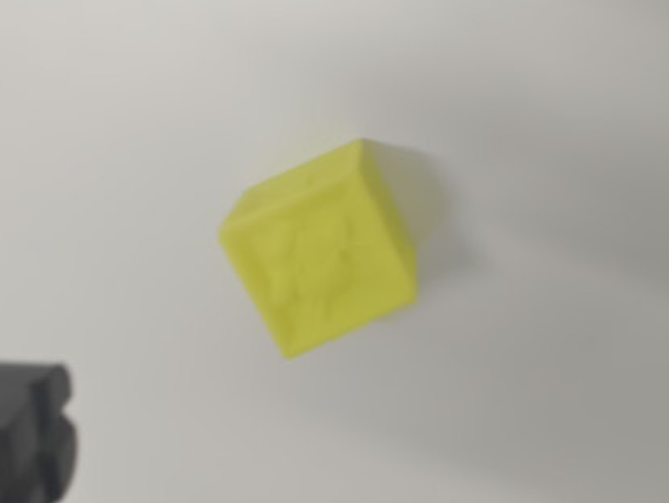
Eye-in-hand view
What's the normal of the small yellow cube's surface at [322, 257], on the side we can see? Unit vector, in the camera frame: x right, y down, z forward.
(-0.08, 0.30, -0.95)
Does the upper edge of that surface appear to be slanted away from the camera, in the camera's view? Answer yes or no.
no
